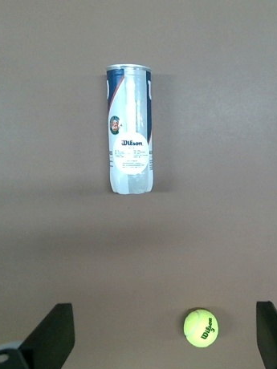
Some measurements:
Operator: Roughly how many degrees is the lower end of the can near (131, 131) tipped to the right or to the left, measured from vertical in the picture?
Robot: 0 degrees
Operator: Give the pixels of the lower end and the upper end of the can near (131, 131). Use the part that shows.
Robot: (131, 193) and (131, 64)
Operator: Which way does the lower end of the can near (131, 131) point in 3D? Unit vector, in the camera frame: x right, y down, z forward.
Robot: x=0.00, y=0.99, z=0.15
